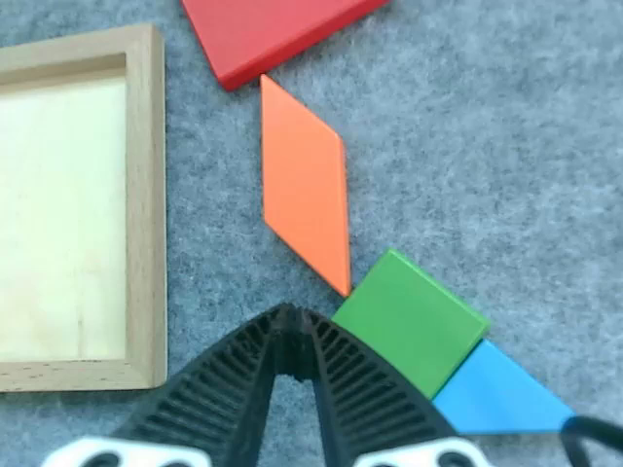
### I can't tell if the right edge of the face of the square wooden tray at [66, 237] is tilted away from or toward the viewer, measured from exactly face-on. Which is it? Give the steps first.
Normal (right, down, forward): [-0.16, -0.11, -0.98]
Result: toward the viewer

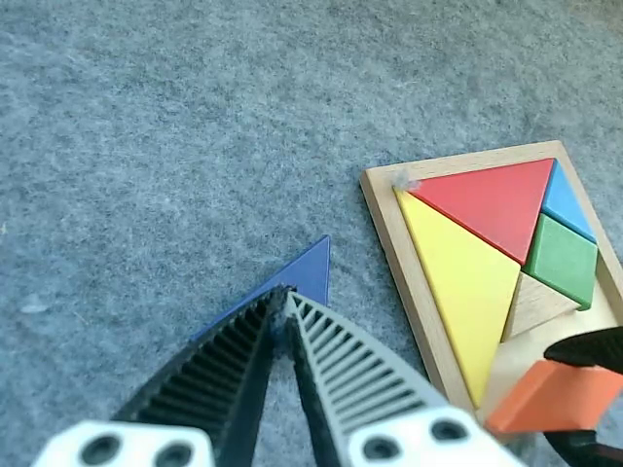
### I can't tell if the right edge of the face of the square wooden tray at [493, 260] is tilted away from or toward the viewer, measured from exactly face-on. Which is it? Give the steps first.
Normal (right, down, forward): [0.25, -0.32, -0.91]
Result: away from the viewer

